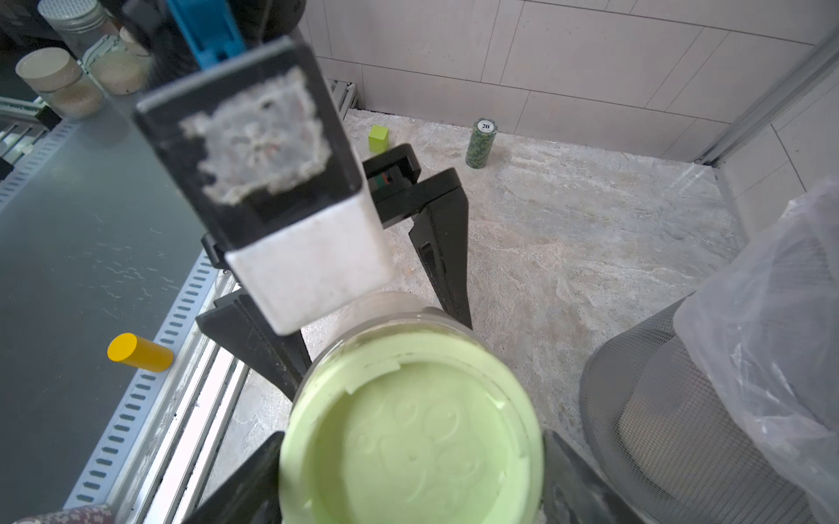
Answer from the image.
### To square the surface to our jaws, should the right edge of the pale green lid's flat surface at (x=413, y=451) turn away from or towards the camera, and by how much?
Turn it 2 degrees towards the camera

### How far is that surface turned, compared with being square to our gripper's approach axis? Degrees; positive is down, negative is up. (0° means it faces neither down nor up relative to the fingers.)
-23

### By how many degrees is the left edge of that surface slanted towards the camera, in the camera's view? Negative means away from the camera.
3

